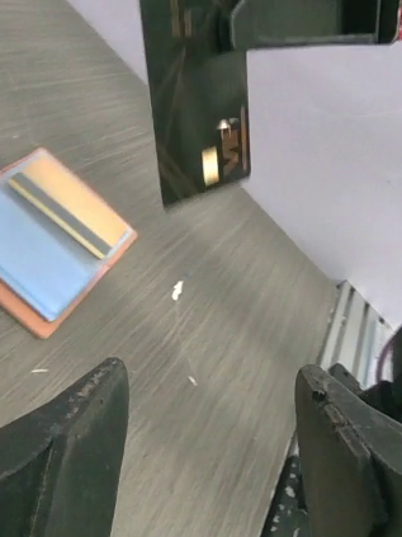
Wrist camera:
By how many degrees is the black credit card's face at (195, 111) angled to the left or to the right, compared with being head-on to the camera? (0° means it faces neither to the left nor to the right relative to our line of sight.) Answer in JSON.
{"direction": "right", "degrees": 42}
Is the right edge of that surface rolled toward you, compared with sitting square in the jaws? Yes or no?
No
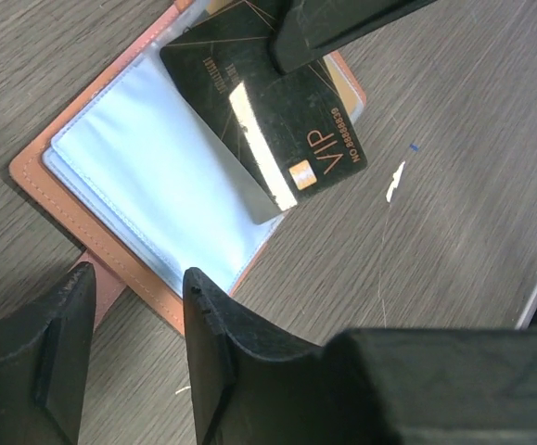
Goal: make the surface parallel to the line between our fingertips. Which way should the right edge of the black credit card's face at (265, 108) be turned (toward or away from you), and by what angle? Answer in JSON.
{"turn": "toward", "degrees": 3}
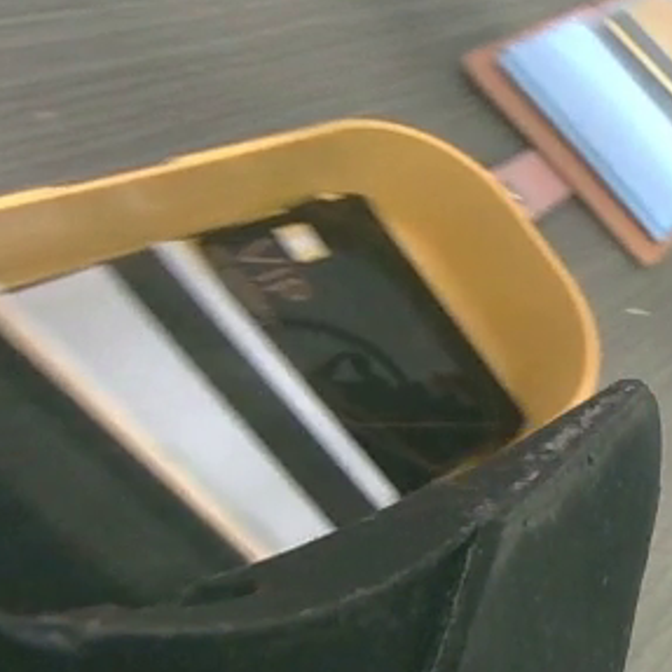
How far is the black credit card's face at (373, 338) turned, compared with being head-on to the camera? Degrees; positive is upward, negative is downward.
32
